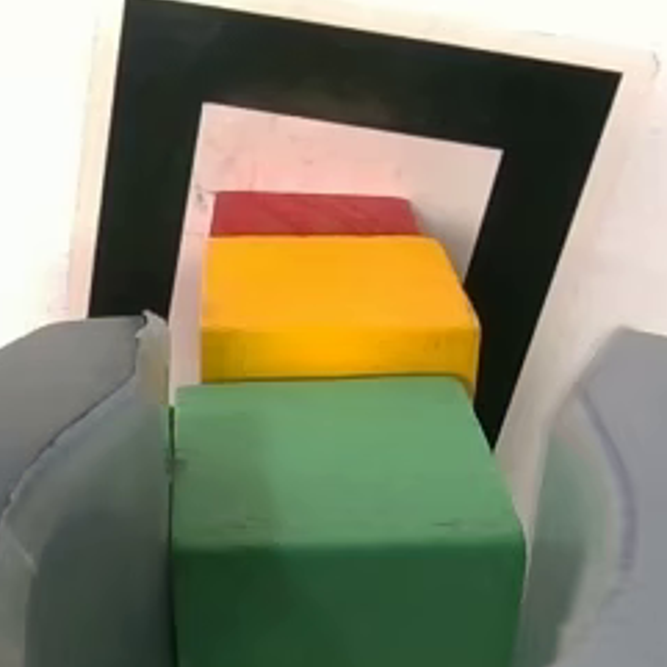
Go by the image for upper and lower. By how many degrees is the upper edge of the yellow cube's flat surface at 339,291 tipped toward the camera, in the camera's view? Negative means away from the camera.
-68
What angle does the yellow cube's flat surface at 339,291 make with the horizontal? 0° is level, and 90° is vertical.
89°.
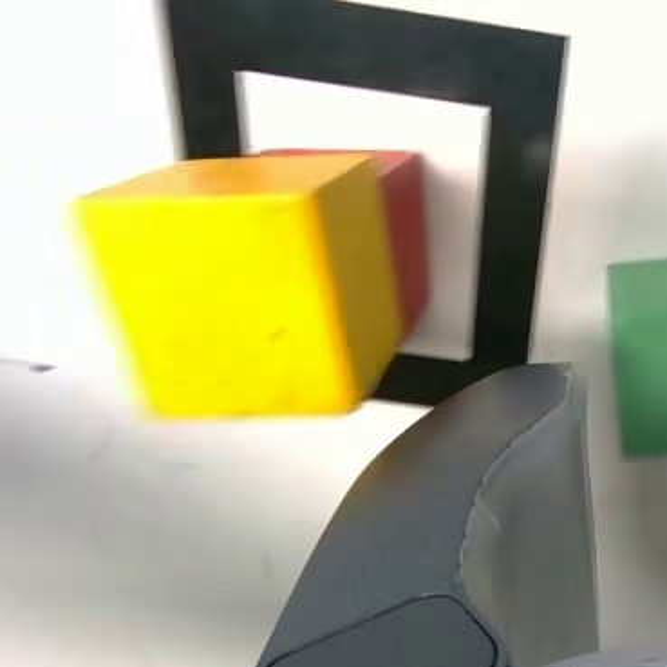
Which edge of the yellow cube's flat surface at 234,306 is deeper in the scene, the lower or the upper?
Lower.
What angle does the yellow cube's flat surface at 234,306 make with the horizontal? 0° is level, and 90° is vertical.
1°.
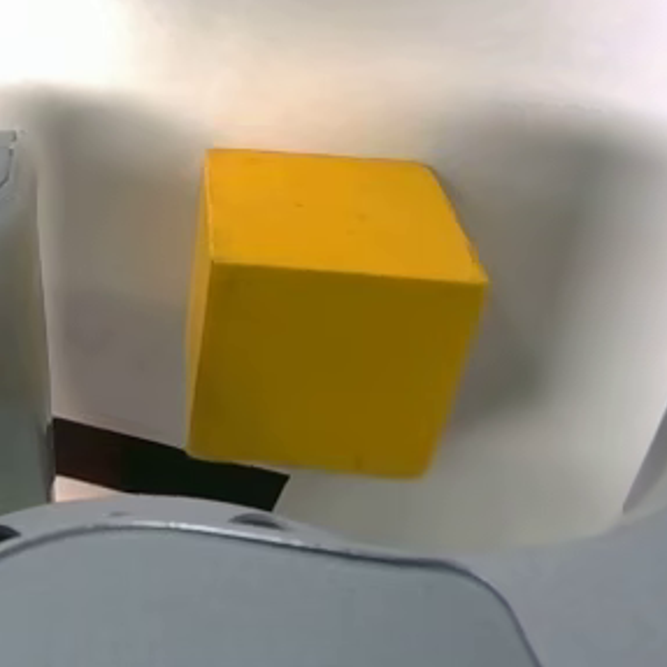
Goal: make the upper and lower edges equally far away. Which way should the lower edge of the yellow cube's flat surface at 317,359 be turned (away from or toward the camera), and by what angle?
Turn it 37° toward the camera.
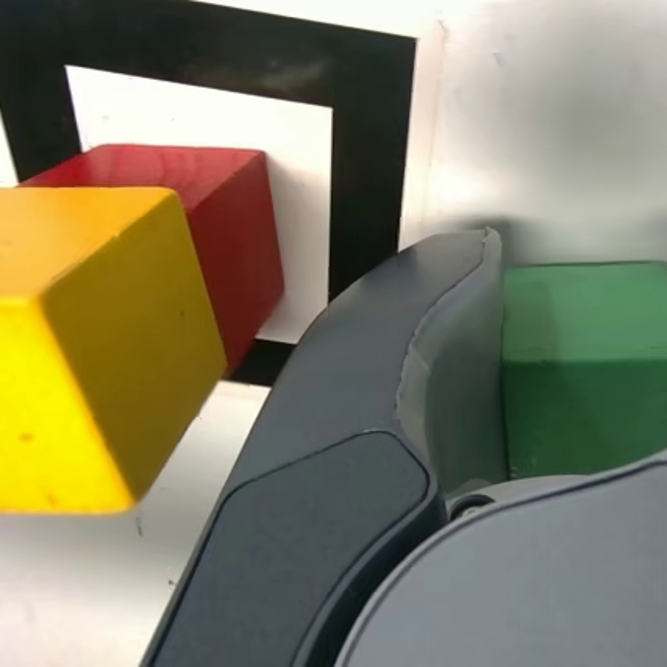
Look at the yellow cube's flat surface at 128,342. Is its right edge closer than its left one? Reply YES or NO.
NO
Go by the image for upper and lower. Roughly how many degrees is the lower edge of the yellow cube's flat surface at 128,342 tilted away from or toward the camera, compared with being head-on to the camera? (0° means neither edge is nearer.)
1° away.
